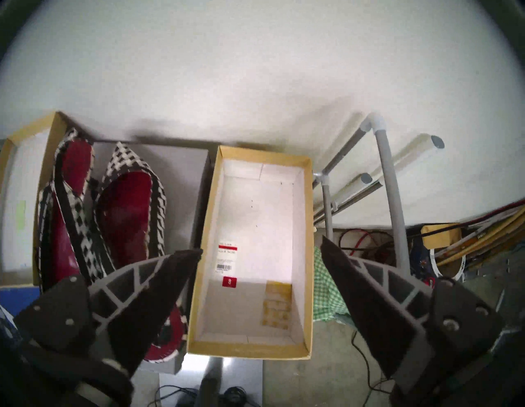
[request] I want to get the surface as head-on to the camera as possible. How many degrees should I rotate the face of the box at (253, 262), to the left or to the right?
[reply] Turn it 7 deg to the left.
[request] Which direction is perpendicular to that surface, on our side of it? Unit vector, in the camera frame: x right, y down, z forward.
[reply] (0.16, -0.34, -0.93)
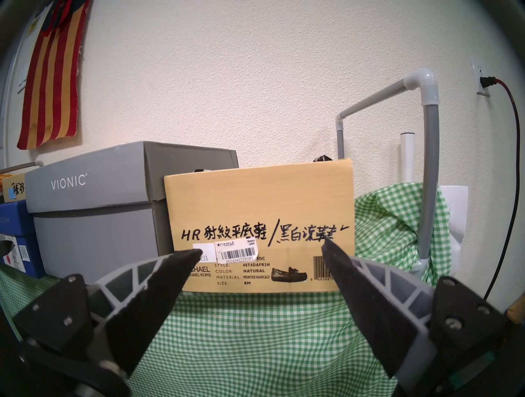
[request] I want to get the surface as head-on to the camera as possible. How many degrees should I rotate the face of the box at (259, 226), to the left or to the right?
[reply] Turn it 5 deg to the right.
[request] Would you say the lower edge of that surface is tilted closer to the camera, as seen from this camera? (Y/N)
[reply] N
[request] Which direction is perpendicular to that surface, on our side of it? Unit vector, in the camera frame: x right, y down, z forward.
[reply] (-0.07, 0.12, -0.99)
